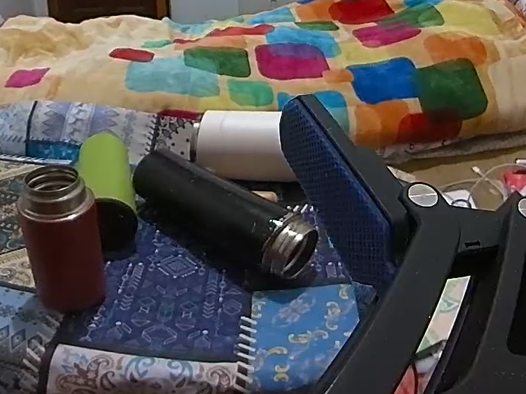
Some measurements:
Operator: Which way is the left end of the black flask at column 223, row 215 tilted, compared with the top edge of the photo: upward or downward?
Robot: Up
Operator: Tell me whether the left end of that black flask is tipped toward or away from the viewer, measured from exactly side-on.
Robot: Away
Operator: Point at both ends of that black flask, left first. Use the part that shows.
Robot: column 139, row 162 and column 308, row 263
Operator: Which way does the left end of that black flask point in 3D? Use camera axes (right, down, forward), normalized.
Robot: (-0.77, -0.42, 0.49)
